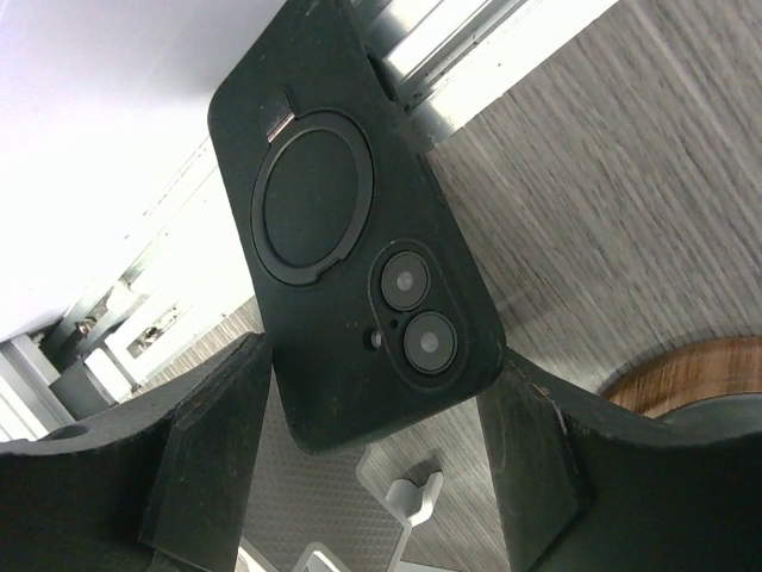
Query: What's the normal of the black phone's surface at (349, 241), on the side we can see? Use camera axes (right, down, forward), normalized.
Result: x=-0.60, y=-0.09, z=-0.80
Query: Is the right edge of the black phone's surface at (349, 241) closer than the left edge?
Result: Yes.
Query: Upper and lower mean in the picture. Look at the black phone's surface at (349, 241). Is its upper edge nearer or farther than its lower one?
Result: Farther.
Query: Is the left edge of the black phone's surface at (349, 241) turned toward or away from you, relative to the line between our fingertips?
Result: Away.
